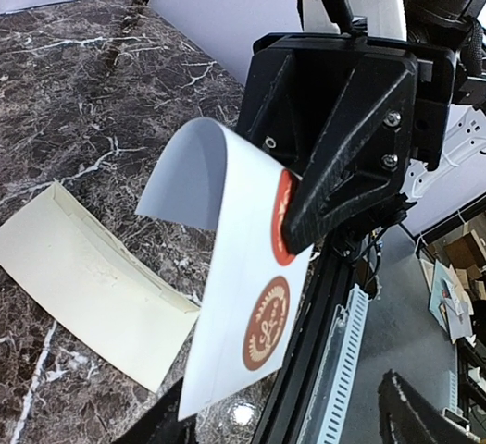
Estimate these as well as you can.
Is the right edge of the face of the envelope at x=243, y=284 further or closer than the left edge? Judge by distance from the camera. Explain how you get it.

Normal (right, down, forward): (0.81, 0.13, -0.57)
Result: further

